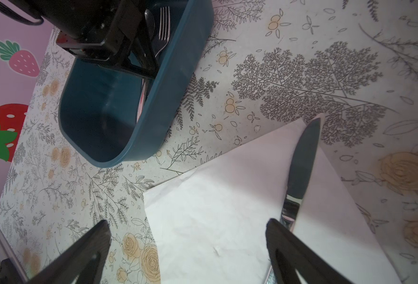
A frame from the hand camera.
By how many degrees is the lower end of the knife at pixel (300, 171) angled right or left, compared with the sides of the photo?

left by 15°

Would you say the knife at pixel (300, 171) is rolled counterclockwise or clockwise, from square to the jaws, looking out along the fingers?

clockwise

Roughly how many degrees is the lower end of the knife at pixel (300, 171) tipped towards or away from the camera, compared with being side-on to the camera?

towards by 4°

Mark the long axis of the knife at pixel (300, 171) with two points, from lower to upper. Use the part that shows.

(286, 228) and (315, 114)

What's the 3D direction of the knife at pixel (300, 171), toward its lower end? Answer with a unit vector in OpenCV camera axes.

[-0.29, 0.95, -0.06]

